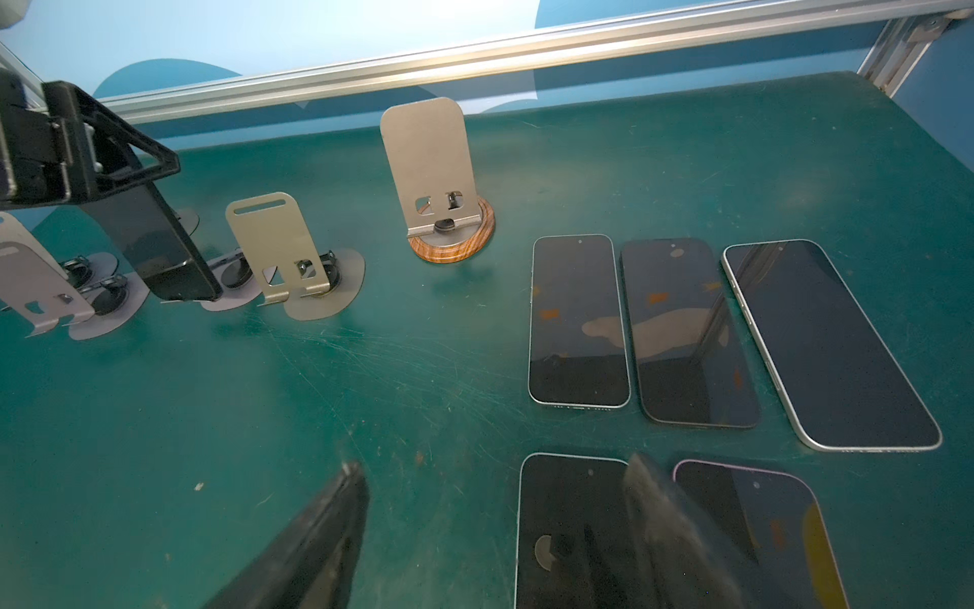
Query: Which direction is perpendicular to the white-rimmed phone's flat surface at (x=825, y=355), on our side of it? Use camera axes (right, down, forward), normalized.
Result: (-0.18, -0.53, -0.83)
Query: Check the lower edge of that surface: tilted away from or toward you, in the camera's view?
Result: Toward.
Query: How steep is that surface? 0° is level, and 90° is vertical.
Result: 1°.
